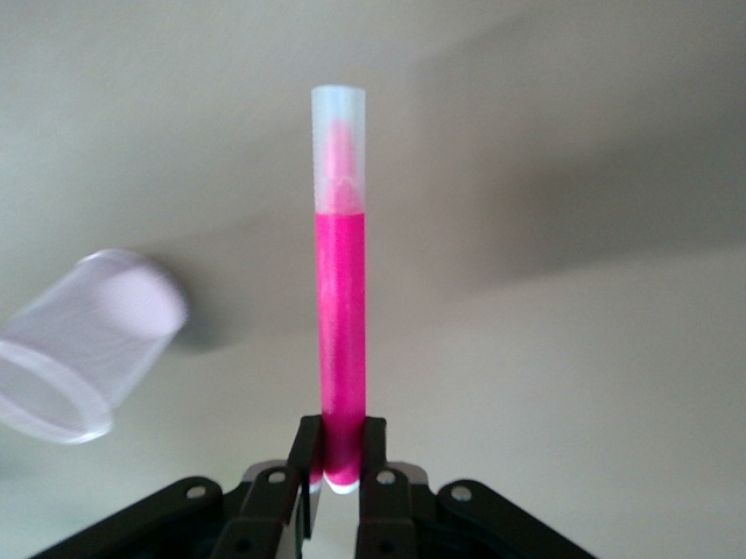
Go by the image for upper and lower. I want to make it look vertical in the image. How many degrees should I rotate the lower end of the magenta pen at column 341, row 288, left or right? Turn it left by 1°
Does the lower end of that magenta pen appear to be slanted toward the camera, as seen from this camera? No
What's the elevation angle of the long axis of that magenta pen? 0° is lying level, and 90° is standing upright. 23°
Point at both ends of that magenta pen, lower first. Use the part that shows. column 344, row 493 and column 338, row 85
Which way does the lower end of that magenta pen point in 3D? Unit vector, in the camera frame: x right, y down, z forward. (0.00, 0.97, 0.24)
